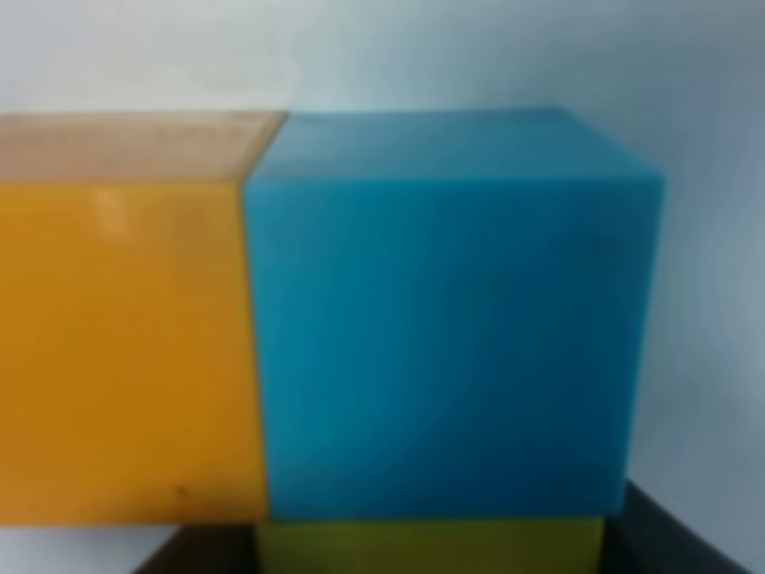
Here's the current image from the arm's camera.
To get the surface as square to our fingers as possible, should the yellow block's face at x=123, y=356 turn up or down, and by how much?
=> Turn it 1° up.
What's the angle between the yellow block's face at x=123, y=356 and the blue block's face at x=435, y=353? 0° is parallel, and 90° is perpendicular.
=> 3°.
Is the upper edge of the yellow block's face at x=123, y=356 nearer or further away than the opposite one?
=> Nearer.
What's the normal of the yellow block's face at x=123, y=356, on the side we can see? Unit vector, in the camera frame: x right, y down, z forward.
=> [0.02, 0.39, -0.92]
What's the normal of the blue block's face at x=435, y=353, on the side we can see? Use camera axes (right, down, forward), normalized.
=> [0.06, 0.38, -0.92]
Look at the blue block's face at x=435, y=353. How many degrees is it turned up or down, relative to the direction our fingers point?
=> 1° down.
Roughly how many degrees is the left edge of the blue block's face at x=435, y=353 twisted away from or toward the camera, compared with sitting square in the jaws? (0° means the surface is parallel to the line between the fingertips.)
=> 3° toward.
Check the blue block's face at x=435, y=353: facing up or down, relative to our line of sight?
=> Down.
